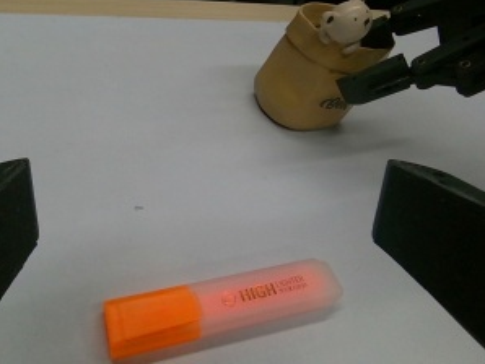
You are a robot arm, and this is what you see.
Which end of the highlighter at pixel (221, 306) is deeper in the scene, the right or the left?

Right.

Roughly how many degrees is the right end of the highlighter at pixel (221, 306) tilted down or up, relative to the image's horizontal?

13 degrees up.

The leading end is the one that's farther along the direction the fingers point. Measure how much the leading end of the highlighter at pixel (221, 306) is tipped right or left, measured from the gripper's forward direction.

70 degrees right.

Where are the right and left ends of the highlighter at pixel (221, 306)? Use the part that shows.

(337, 278) and (106, 333)

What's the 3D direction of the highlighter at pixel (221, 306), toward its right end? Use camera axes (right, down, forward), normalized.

[0.87, -0.10, 0.48]

